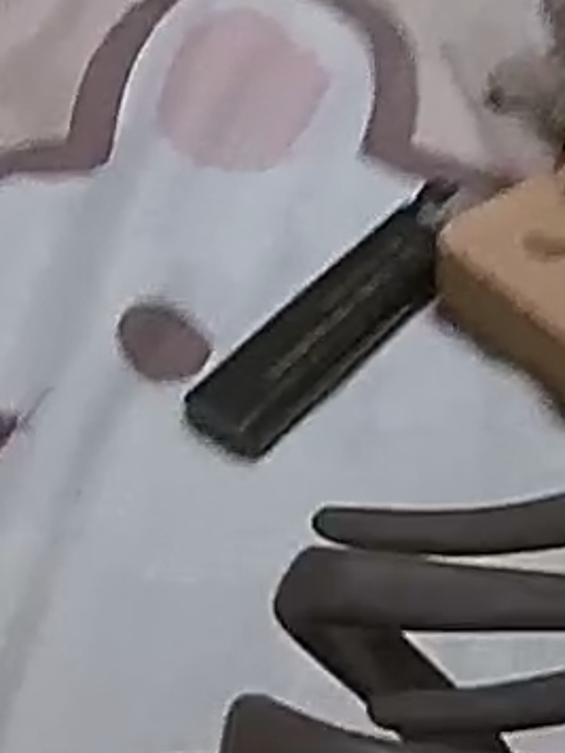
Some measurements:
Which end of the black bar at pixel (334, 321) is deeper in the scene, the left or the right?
Right
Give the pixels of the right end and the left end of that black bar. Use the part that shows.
(464, 198) and (206, 447)
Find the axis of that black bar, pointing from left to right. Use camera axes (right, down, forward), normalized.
[0.63, -0.62, 0.47]
